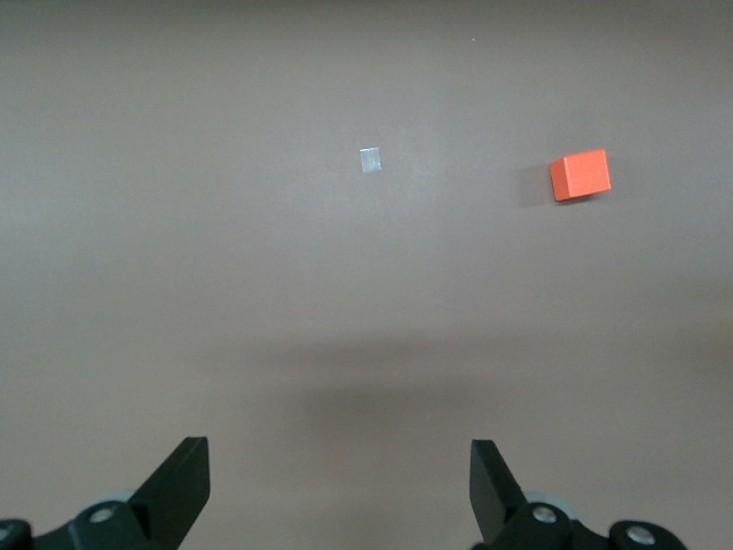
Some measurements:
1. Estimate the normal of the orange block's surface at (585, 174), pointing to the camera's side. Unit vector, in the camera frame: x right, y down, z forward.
[-0.05, 0.16, -0.99]
